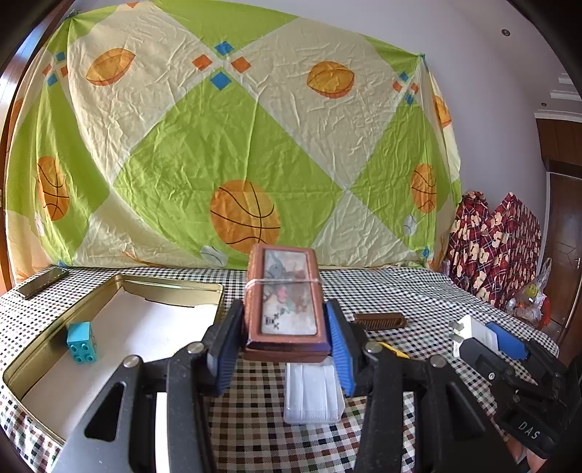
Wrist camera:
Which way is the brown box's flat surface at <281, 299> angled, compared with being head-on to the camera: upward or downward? Upward
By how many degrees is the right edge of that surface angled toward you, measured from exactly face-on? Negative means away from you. -8
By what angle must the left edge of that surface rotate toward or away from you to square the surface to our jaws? Turn it 6° away from me
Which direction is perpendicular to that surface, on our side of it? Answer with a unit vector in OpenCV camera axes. [0.14, -0.77, -0.63]
